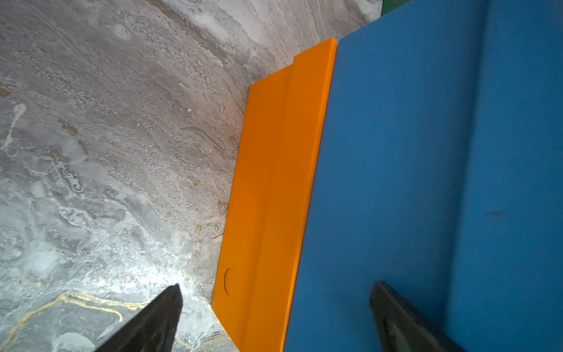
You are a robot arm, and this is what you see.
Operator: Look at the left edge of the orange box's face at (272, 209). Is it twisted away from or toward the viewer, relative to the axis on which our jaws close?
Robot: Away.
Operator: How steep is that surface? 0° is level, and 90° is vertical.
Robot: 89 degrees.
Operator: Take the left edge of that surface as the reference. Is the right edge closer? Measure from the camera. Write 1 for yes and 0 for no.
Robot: 1
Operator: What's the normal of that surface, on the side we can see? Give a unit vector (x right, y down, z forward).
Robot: (-0.76, -0.16, -0.63)
